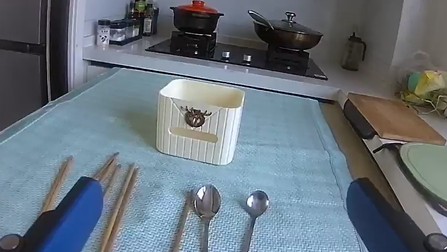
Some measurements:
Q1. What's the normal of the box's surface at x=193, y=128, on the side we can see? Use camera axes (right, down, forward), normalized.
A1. [-0.16, 0.41, -0.90]

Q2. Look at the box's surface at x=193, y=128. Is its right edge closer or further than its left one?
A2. Closer

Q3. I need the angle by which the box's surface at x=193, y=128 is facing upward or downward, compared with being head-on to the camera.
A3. 26° down

